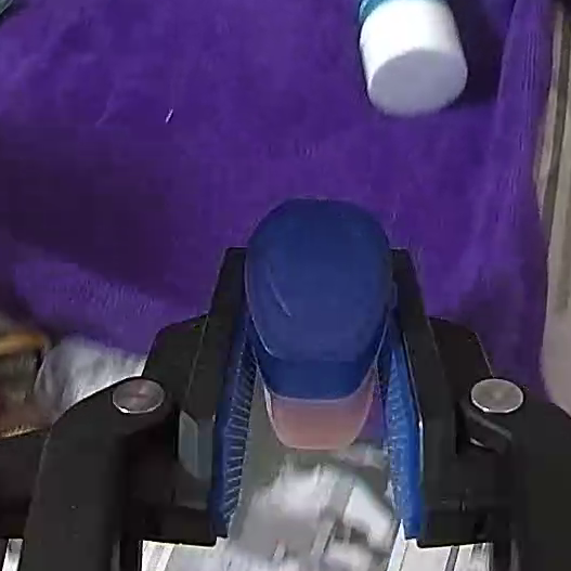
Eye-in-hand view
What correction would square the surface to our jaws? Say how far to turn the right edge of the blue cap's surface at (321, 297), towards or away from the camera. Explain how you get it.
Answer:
Normal (right, down, forward): x=-0.07, y=-0.38, z=-0.92
Line between the fingertips: x=1.00, y=0.01, z=-0.04
Result: Turn it 2° away from the camera
